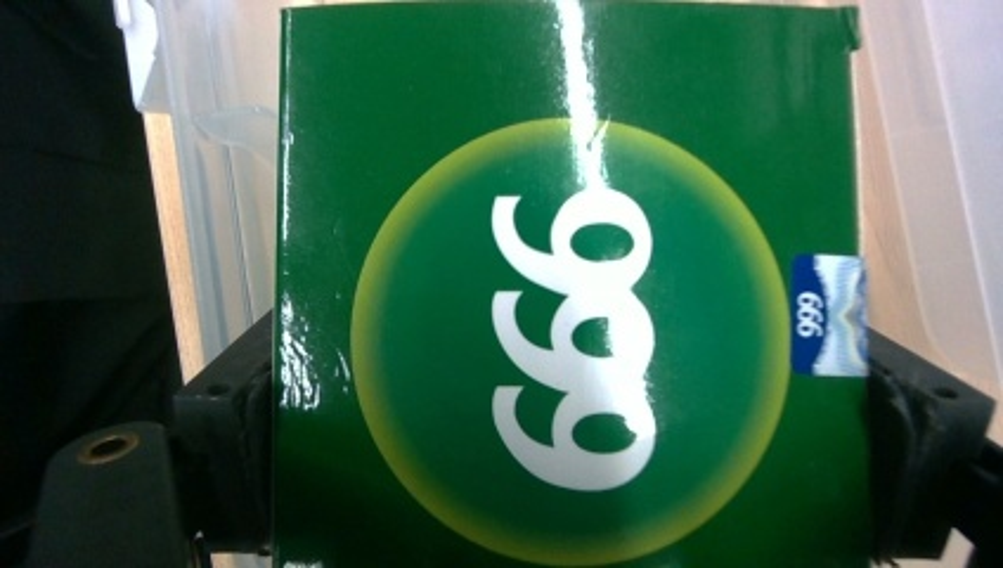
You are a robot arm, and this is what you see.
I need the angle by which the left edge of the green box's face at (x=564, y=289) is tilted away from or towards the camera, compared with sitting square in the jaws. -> Away from the camera by 1°.
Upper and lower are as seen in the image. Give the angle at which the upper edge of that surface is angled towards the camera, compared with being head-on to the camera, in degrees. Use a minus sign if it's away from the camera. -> -1
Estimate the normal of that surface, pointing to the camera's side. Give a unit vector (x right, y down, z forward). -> x=-0.01, y=-0.02, z=-1.00
